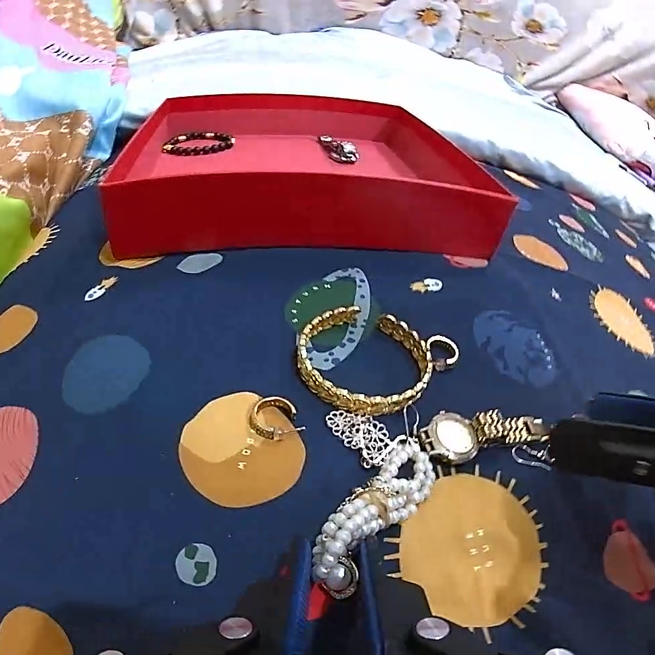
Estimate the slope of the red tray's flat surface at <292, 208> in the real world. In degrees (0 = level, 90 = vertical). 89 degrees.
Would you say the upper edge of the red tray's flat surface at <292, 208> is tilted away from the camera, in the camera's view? No.
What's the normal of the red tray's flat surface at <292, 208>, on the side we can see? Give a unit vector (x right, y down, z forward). (0.17, 0.70, -0.69)
